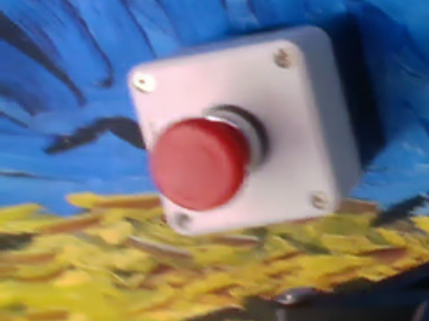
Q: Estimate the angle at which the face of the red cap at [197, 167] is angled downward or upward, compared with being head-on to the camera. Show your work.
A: Normal (right, down, forward): [-0.41, 0.31, -0.86]
Result: Down by 20 degrees
